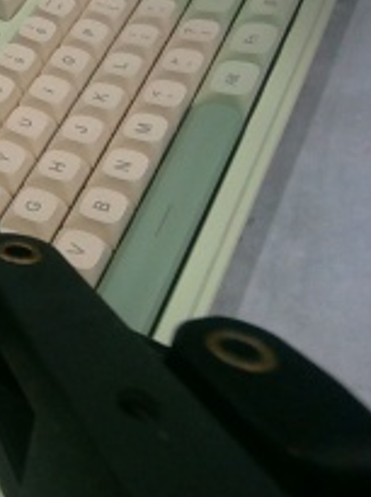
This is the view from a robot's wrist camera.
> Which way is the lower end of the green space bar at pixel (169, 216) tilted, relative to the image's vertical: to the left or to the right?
to the left
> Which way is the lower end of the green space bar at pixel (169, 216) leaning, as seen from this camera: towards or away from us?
towards us
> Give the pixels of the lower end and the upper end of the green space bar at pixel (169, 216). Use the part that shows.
(119, 321) and (222, 103)
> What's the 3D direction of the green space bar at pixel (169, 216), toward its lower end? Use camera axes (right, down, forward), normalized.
x=-0.30, y=0.76, z=-0.57
